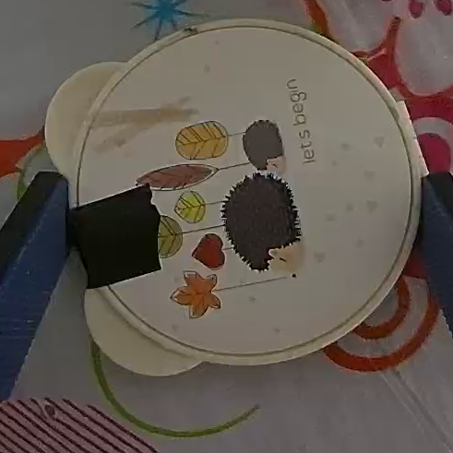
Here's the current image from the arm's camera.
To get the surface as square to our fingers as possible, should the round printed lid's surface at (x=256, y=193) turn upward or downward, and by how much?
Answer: turn it 35 degrees downward
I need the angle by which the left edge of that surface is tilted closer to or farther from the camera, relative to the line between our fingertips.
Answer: 1 degree farther from the camera
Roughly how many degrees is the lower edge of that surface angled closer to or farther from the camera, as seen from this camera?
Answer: 5 degrees closer to the camera
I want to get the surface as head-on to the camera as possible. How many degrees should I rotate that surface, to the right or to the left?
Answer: 0 degrees
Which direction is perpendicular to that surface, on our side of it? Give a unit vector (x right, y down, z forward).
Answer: (-0.05, -0.02, -1.00)
